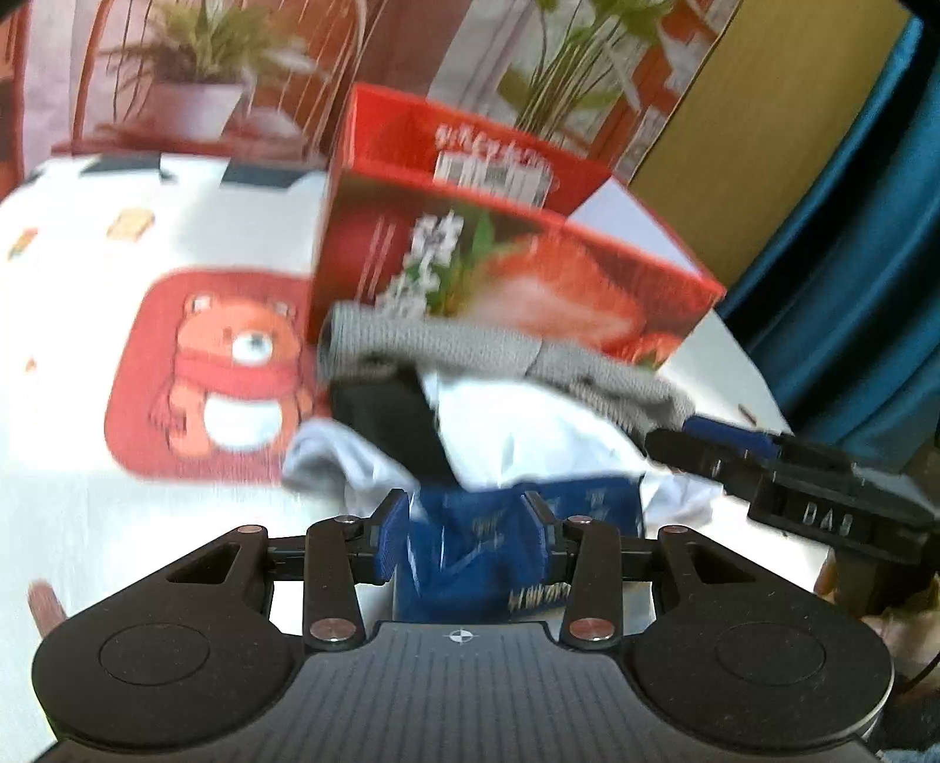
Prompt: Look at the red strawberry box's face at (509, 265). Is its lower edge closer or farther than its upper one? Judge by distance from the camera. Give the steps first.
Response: Normal (right, down, forward): [0.20, 0.75, -0.63]
Result: Farther.

